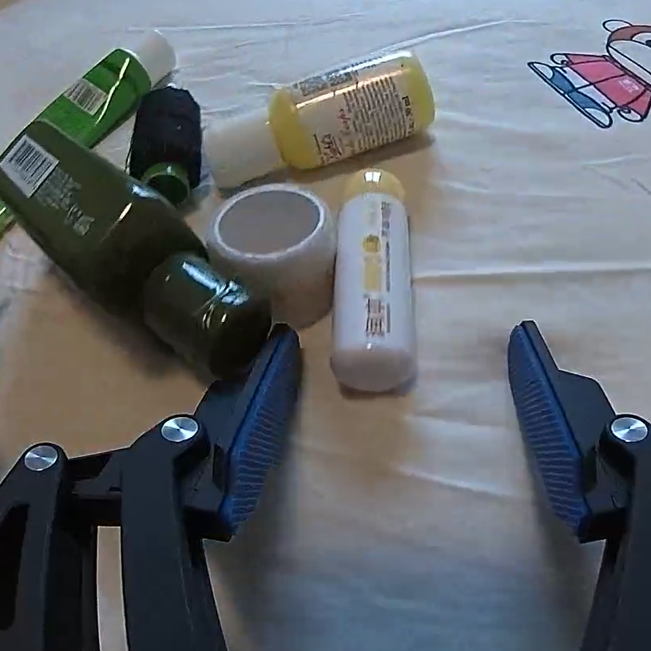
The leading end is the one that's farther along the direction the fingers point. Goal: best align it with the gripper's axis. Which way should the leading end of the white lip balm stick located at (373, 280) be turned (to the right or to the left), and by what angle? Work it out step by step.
Ends: upper (374, 169); lower (374, 391)
Axis, lower to upper (right, down, forward): x=0.06, y=-0.88, z=0.47
Fingers: x=0.14, y=-0.46, z=0.88
Result: turn it right by 2 degrees
